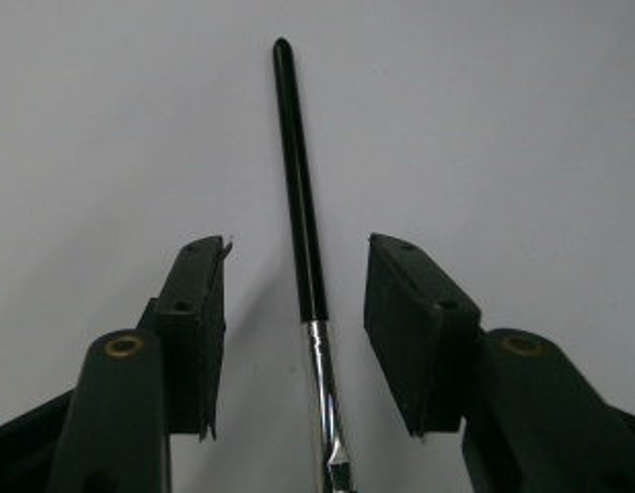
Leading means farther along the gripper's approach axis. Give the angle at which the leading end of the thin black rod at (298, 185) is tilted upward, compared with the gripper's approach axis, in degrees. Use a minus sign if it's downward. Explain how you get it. Ends: upper (280, 39); lower (315, 320)
Axis, lower to upper (right, down, forward): x=-0.12, y=-0.92, z=0.37
Fingers: x=-0.14, y=-0.30, z=0.94
Result: 50
